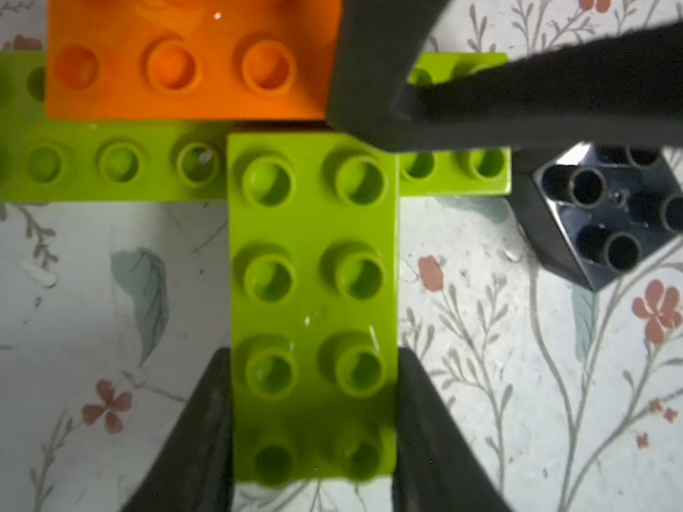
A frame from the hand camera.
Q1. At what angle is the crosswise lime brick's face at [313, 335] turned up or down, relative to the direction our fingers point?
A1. 27° up

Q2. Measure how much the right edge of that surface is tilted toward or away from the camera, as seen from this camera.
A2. 2° away

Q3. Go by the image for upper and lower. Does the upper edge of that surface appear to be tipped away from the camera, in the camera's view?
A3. no

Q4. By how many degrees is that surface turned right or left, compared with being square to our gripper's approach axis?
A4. 4° right

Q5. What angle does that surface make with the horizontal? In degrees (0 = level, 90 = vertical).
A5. 1°

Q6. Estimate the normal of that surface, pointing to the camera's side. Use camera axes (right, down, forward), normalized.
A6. (0.10, 0.26, -0.96)

